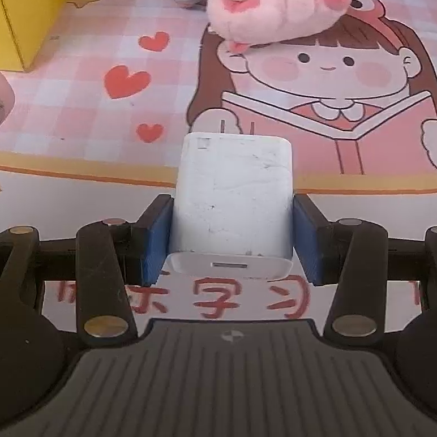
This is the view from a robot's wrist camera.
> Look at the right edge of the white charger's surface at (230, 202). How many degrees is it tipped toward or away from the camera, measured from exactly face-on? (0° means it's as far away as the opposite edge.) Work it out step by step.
Normal (right, down, forward): [0.01, -0.38, -0.93]
Result: Away from the camera by 2°
